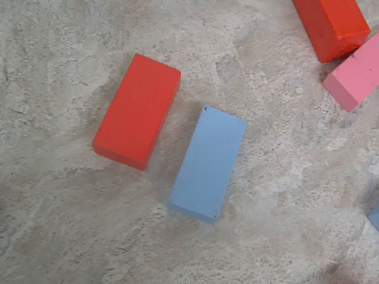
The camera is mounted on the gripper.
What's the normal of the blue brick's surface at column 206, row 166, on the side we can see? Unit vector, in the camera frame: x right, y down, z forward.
[0.04, -0.36, -0.93]
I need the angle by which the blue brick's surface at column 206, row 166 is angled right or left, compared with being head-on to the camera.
5 degrees right.
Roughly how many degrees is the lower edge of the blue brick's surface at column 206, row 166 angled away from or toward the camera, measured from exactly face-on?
17 degrees toward.
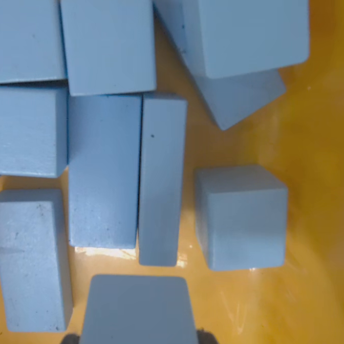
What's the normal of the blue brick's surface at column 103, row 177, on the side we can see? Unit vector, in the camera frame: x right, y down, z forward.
[0.07, 0.24, -0.97]
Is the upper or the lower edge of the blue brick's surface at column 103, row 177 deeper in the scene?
Lower.
